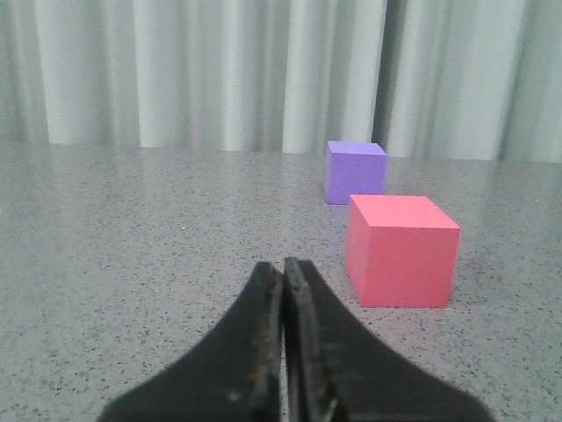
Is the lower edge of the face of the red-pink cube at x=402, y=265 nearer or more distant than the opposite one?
More distant
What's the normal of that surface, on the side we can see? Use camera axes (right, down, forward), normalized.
x=0.02, y=0.38, z=-0.92
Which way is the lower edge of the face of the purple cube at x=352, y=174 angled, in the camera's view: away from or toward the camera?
Away
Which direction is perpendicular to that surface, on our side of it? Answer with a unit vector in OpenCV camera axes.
x=-0.02, y=0.38, z=-0.92
